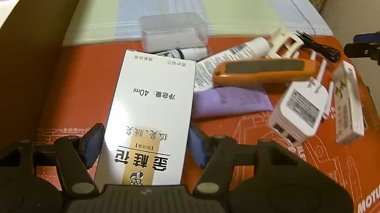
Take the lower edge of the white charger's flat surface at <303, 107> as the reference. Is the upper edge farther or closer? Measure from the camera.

farther

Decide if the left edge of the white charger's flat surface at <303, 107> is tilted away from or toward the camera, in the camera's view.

toward

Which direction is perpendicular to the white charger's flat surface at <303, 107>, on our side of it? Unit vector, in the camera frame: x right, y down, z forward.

x=0.14, y=-0.47, z=-0.87

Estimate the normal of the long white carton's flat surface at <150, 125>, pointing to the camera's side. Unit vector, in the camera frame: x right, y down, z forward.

x=0.22, y=-0.29, z=-0.93

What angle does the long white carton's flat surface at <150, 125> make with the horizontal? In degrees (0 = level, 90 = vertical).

9 degrees

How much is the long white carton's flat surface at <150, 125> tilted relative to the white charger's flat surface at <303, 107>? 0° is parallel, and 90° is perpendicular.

11 degrees

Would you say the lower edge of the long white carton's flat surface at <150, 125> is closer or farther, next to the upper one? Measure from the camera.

closer

